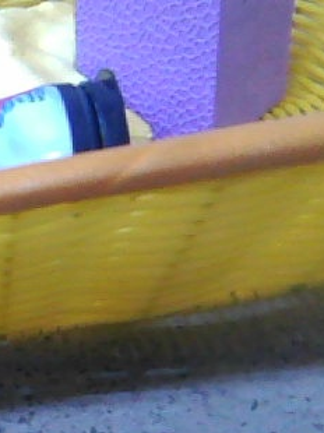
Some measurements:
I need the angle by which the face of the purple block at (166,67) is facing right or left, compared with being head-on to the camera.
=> Left by 30°
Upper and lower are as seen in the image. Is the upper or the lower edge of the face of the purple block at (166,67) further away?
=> Lower
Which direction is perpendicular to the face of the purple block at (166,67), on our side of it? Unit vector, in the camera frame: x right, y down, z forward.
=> (-0.49, 0.40, -0.78)
